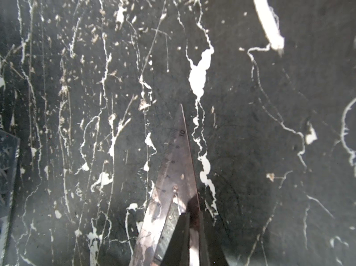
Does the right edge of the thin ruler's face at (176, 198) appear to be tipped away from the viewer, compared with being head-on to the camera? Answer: No
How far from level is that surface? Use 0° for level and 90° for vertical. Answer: 5°
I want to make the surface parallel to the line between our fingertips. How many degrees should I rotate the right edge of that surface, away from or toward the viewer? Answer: Turn it away from the viewer by 15°
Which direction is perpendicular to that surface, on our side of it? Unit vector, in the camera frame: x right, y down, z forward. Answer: [-0.37, 0.03, -0.93]
